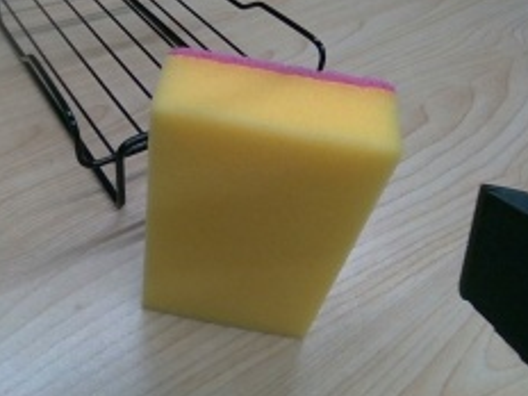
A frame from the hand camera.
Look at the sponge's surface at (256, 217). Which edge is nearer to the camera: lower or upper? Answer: upper
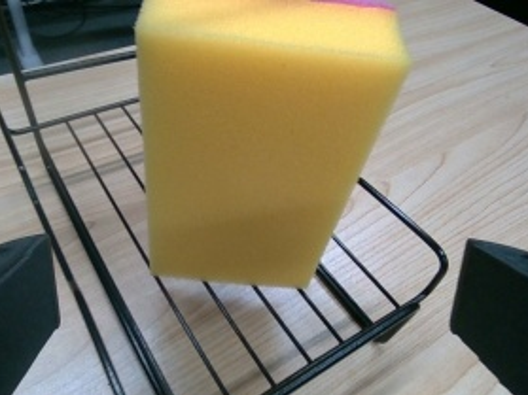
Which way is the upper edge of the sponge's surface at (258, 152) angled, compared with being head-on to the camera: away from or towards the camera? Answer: towards
